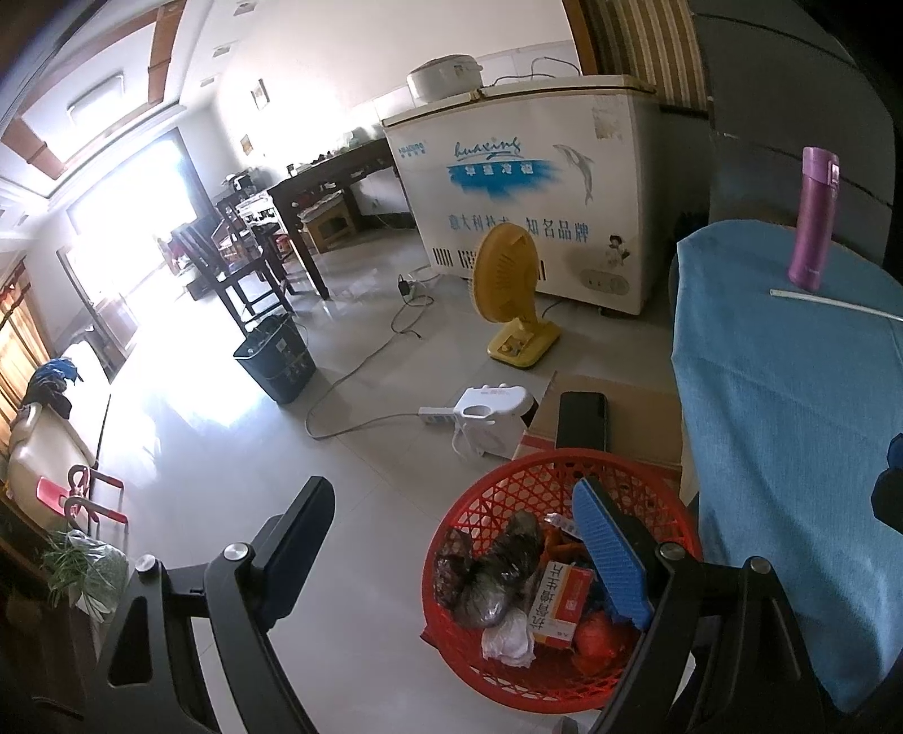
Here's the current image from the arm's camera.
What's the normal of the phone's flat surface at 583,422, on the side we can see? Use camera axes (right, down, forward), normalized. (-0.23, -0.70, -0.67)
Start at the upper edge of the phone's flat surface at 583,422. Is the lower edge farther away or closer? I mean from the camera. closer
